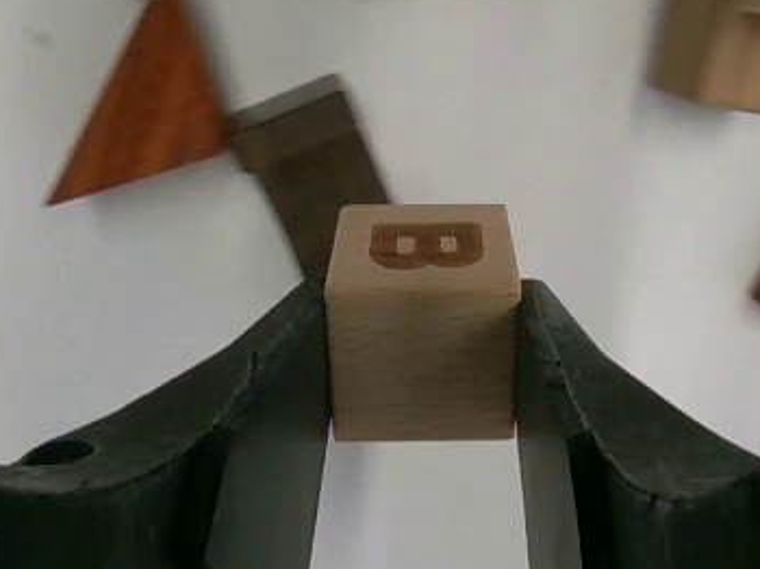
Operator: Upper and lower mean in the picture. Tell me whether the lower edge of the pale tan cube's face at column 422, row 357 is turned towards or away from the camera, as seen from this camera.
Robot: Away from the camera
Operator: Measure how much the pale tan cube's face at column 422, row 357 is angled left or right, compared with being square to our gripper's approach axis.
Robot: Right by 4°
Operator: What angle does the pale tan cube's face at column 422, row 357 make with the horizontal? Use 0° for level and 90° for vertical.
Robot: 12°
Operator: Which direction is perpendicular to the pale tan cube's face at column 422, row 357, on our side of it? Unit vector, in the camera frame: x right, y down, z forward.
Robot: (-0.04, 0.50, -0.86)
